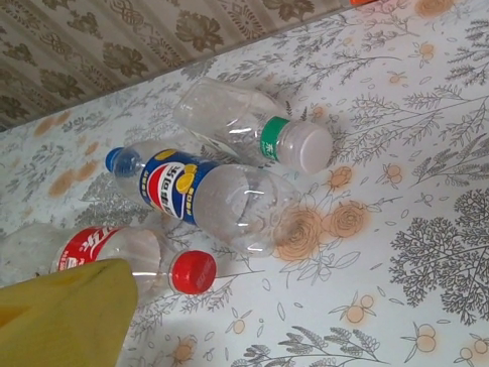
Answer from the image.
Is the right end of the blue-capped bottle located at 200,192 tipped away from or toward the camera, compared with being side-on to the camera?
Toward the camera.

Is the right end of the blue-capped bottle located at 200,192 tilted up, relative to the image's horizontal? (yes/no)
No.

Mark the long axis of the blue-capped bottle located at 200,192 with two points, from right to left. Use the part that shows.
285,227 and 108,153

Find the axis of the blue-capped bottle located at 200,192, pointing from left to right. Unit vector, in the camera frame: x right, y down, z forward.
x=0.70, y=0.26, z=-0.67

